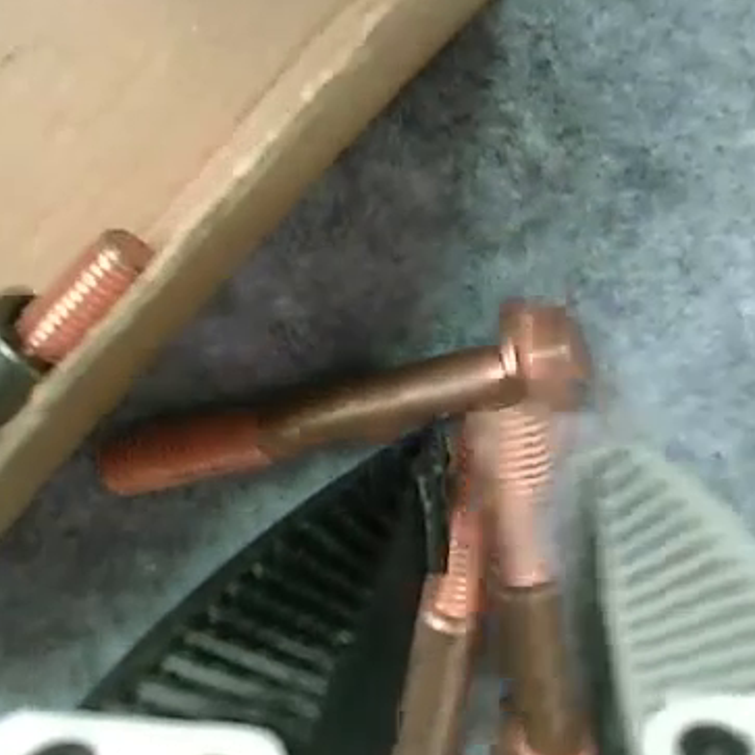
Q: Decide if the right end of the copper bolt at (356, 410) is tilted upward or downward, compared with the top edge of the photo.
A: Up
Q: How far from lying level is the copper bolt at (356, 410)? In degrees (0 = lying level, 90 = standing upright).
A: 4°
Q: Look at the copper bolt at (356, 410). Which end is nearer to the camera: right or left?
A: Right
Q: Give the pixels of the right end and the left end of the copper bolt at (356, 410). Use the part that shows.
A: (585, 349) and (103, 478)
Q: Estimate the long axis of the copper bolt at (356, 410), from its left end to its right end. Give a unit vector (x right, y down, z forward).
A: (0.90, -0.24, -0.35)
